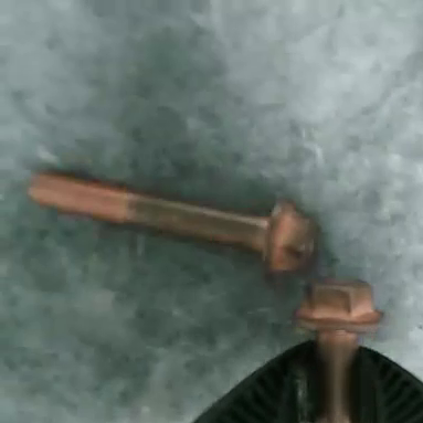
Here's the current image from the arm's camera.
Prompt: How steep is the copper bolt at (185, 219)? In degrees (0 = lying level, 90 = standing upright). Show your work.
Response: Ends: right (314, 246); left (29, 187)
Axis, left to right (right, down, forward): [0.91, 0.18, -0.38]
Up: [-0.29, -0.09, -0.95]
Result: 5 degrees.

